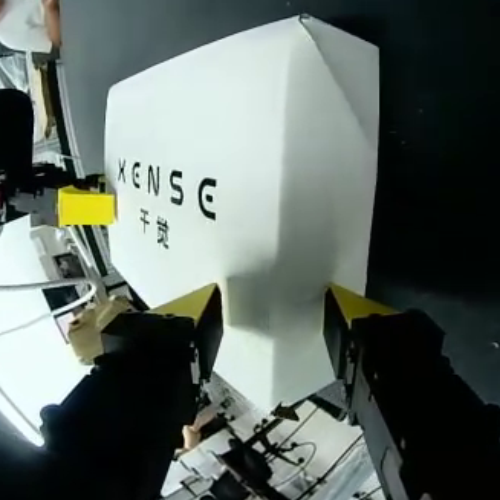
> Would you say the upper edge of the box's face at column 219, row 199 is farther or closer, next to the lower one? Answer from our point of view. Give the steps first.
Normal (right, down, forward): (-0.78, 0.21, -0.60)
Result: Closer
